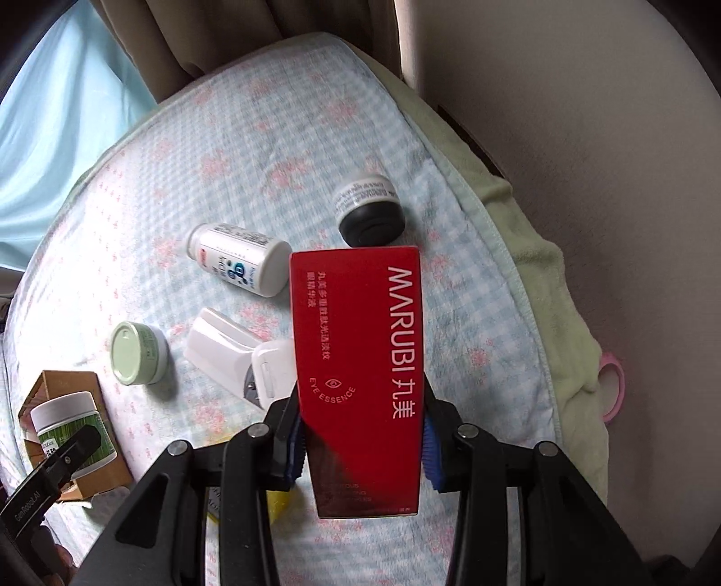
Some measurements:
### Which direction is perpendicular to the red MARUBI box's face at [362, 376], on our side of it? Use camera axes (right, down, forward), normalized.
x=0.02, y=-0.02, z=-1.00

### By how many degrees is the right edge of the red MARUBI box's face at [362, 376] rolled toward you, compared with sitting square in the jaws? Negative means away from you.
0

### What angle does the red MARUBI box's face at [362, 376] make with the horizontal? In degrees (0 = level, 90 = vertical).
13°

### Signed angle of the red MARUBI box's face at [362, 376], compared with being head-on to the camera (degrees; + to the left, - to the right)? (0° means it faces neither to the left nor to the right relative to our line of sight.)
-1

